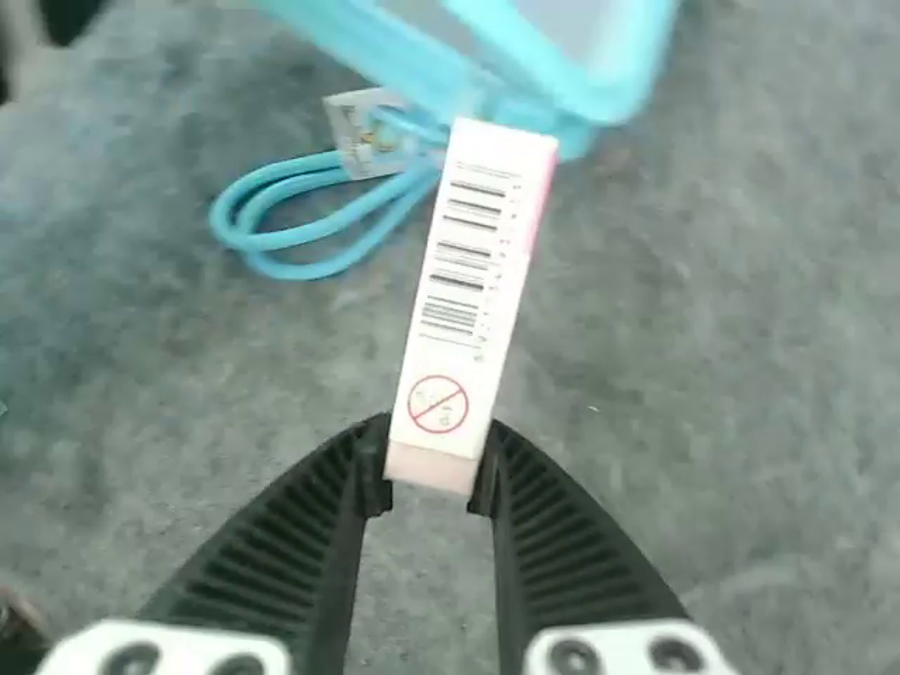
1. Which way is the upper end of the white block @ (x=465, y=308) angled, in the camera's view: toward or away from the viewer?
toward
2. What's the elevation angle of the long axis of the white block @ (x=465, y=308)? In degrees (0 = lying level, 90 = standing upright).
14°
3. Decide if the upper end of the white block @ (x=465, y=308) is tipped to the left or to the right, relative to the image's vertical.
right
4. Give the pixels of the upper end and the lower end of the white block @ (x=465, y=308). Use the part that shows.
(x=509, y=127) and (x=422, y=484)
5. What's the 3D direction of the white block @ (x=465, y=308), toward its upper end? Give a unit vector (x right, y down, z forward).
(0.22, -0.94, -0.26)
